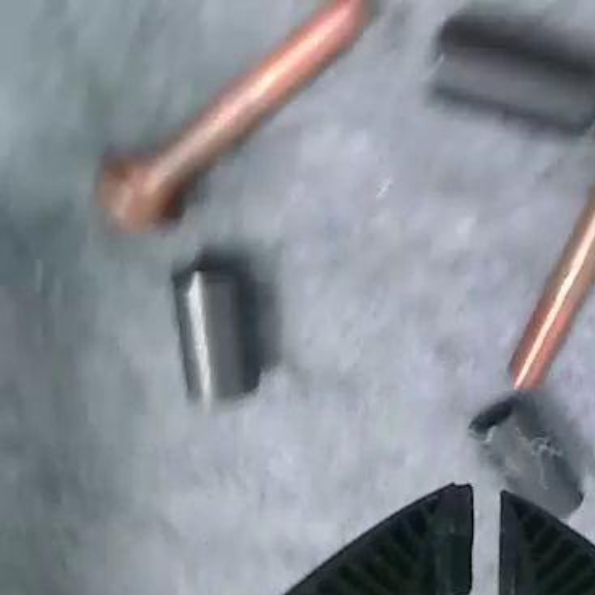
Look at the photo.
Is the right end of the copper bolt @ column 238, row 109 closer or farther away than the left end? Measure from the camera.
Closer.
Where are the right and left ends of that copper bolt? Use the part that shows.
column 363, row 0 and column 111, row 219
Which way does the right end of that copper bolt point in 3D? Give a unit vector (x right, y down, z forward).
[0.73, -0.60, -0.34]
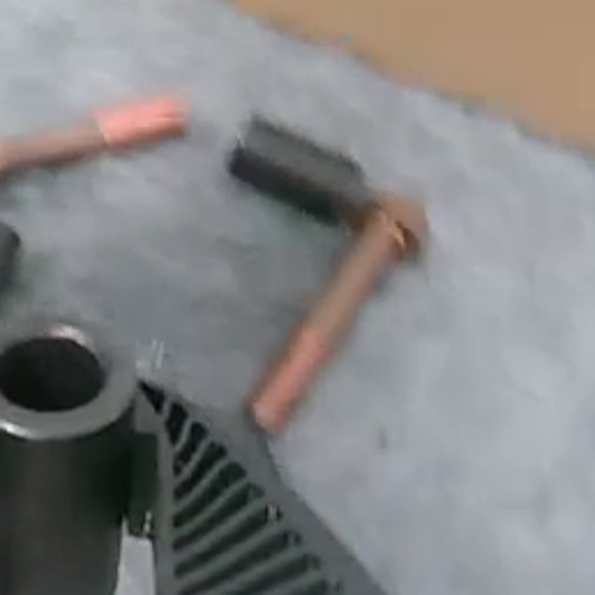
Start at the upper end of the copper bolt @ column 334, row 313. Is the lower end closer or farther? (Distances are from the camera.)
Closer.
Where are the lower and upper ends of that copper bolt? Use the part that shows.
column 258, row 425 and column 411, row 199
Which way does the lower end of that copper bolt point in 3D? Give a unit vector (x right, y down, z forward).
[-0.50, 0.73, -0.46]
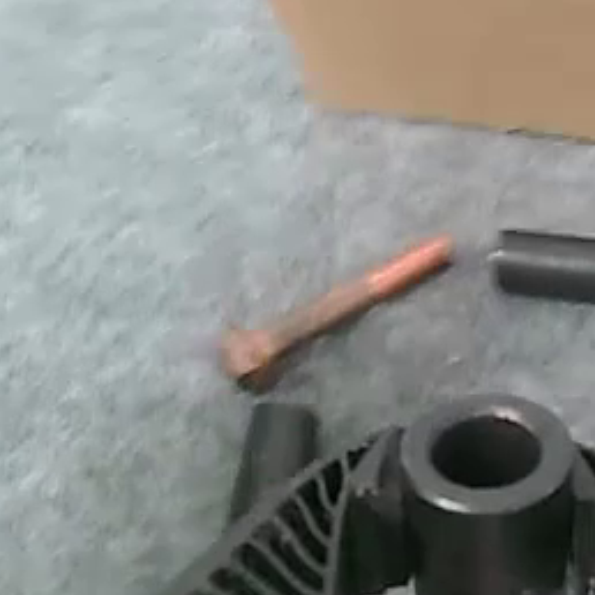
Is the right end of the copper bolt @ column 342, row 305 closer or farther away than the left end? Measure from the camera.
Farther away.
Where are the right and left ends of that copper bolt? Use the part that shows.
column 455, row 244 and column 224, row 369
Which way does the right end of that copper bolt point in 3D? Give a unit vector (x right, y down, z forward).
[0.86, -0.46, 0.22]
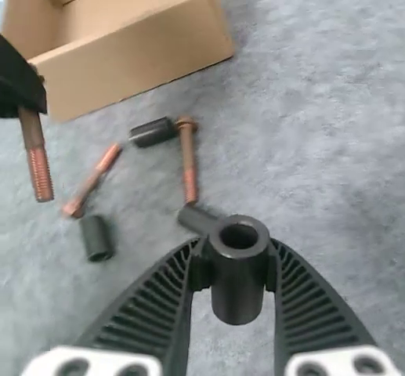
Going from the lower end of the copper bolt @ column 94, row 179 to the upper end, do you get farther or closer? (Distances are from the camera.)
Farther.
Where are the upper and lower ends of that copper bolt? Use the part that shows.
column 118, row 144 and column 68, row 215
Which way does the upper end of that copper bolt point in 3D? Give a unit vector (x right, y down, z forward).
[0.47, -0.83, 0.29]
